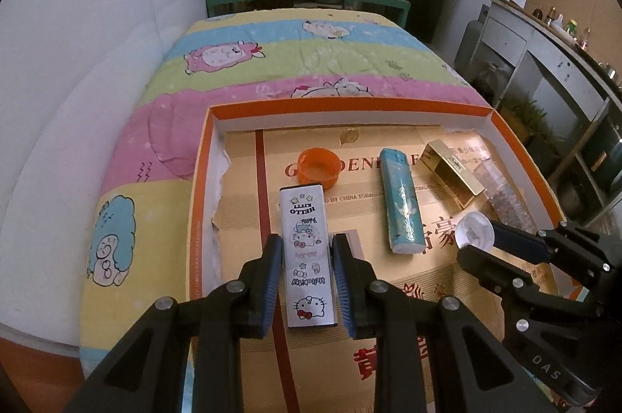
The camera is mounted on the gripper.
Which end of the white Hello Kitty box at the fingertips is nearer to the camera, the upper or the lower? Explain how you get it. Ends: lower (311,328); upper (300,185)
Axis, upper to lower (right, down, forward): (0.08, 0.92, -0.38)
Result: lower
